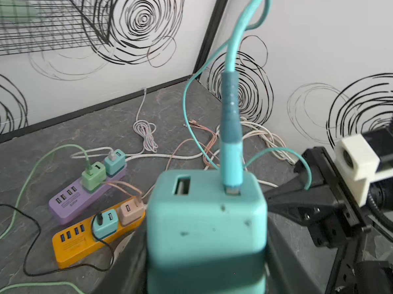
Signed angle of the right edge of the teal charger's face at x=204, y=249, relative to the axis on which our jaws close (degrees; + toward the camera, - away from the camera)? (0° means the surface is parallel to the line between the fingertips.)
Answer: 0
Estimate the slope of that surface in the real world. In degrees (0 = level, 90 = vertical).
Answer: 60 degrees
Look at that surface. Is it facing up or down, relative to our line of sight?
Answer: down
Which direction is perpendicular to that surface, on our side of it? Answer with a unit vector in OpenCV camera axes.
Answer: (-0.03, 0.30, -0.95)
